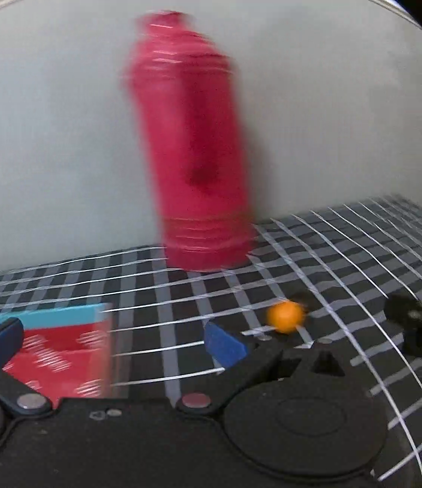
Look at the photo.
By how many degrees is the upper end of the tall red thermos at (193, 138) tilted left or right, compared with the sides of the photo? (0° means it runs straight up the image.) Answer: left by 12 deg
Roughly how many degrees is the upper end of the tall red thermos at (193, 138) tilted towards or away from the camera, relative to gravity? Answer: 0 deg
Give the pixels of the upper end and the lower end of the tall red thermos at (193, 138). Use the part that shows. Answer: (158, 12) and (213, 271)
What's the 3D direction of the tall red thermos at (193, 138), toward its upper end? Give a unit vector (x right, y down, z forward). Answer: x=-0.10, y=-0.89, z=-0.45
